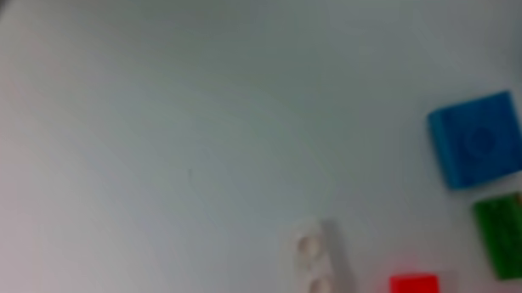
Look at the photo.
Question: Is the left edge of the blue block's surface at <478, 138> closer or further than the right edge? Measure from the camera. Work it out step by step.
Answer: Normal (right, down, forward): (0.09, -0.04, -1.00)
Result: closer

